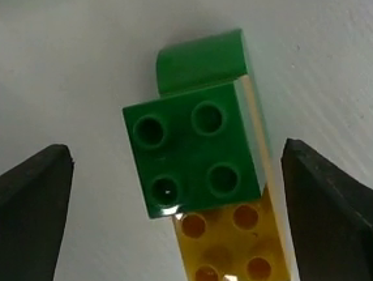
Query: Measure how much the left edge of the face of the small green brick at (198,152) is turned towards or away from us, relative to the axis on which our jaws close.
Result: 10° away
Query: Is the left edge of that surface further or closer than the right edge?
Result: further
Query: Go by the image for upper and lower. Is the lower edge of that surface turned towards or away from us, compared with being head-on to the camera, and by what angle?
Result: 10° away
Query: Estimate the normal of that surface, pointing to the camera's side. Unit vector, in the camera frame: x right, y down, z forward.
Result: [-0.20, 0.15, -0.97]
